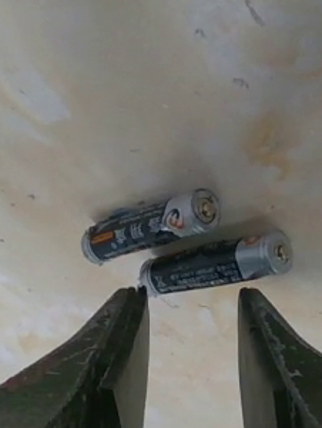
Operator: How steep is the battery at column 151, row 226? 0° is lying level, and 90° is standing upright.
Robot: 1 degree.
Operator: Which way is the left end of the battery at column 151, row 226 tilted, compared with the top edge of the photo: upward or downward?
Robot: Down.
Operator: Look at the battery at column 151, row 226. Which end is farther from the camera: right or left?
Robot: Left.
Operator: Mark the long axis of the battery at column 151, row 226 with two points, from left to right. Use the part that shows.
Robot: column 81, row 246 and column 220, row 206
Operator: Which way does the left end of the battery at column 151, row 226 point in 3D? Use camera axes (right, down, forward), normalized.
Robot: x=-0.69, y=0.21, z=0.69
